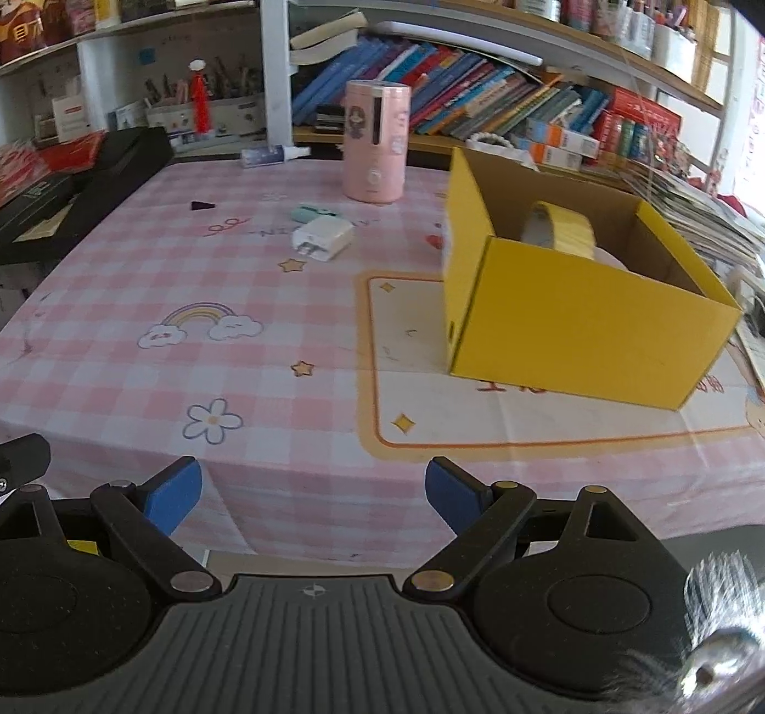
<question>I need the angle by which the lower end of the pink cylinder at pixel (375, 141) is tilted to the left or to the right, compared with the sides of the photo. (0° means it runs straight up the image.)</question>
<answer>3 degrees to the left.</answer>
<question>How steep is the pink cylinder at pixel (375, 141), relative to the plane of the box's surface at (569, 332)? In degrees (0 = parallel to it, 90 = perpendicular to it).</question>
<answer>1 degree.</answer>
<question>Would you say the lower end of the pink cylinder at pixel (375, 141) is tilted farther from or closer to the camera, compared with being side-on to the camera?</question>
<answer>Farther from the camera.</answer>
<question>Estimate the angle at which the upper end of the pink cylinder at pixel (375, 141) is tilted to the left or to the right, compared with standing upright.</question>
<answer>1 degree to the left.</answer>
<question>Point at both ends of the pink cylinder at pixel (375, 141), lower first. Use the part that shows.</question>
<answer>(371, 203) and (377, 80)</answer>
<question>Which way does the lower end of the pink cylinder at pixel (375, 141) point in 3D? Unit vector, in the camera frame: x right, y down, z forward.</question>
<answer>(-0.10, 0.71, 0.70)</answer>
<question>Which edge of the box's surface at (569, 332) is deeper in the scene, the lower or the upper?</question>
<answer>The lower edge.</answer>
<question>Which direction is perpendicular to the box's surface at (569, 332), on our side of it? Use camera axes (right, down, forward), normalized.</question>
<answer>(-0.10, 0.70, -0.71)</answer>
